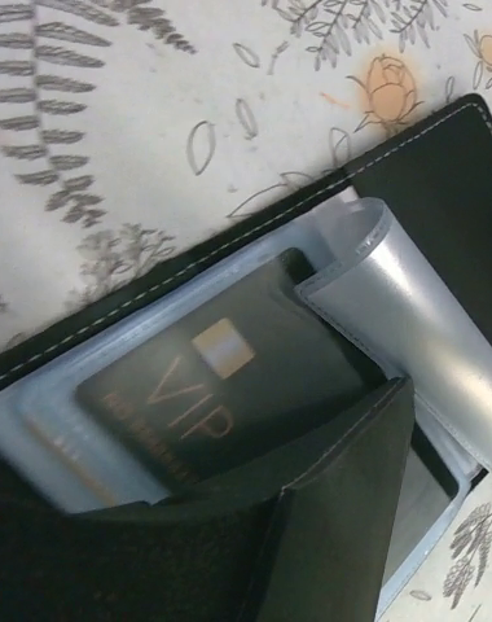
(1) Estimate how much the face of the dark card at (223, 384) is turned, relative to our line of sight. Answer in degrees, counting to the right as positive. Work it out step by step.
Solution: Normal (right, down, forward): x=0.31, y=0.01, z=-0.95
Result: 16
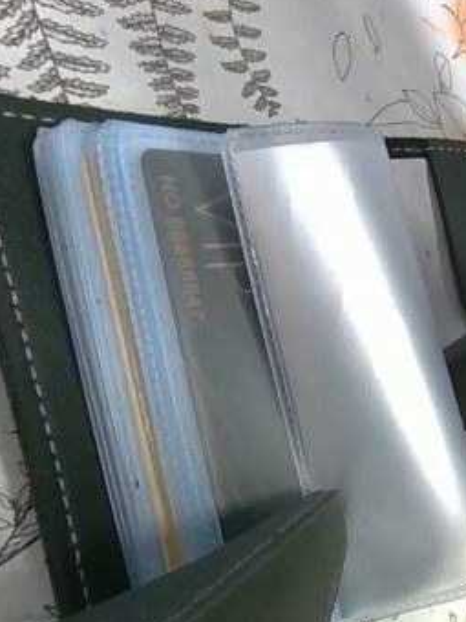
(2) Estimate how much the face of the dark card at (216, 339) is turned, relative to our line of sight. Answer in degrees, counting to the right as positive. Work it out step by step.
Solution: Normal (right, down, forward): x=0.33, y=-0.16, z=-0.93
Result: 18
